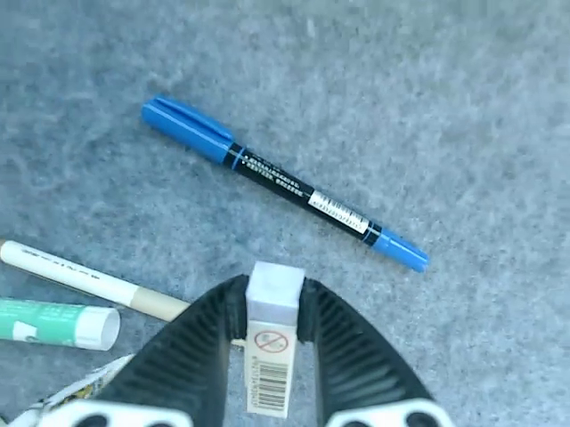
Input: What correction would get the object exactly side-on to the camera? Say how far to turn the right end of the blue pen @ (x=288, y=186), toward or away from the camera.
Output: Turn it 1 deg toward the camera
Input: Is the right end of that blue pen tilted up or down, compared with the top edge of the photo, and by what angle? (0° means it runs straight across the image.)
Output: 30 deg down
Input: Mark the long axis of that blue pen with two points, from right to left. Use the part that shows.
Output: (x=427, y=265) and (x=144, y=103)
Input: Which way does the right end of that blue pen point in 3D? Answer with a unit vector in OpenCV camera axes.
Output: (0.87, 0.49, 0.04)
